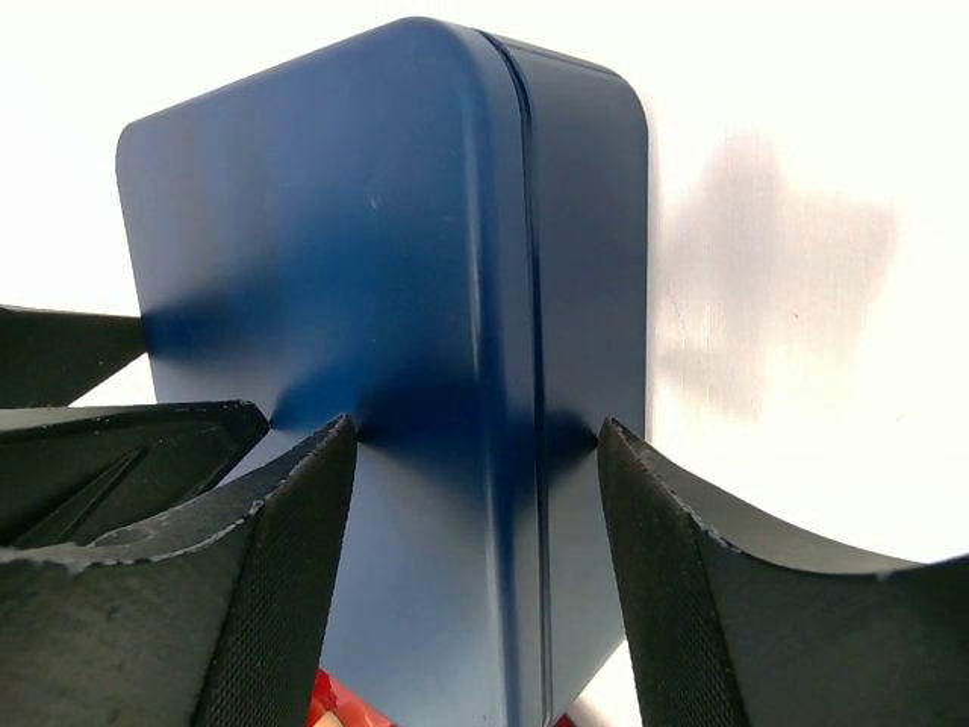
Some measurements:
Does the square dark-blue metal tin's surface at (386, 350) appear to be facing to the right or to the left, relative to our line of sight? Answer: Left.
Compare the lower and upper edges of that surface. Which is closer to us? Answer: Upper.
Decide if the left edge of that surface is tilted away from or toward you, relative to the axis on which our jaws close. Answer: Away.
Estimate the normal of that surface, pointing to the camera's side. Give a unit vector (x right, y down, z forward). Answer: x=-0.63, y=0.22, z=-0.74
